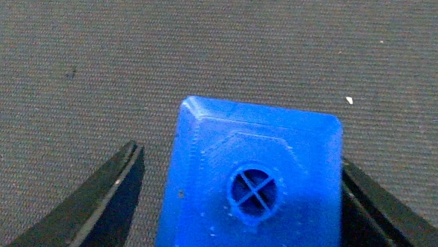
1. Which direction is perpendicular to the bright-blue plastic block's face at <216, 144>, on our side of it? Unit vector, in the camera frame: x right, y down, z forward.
[0.00, -0.19, -0.98]
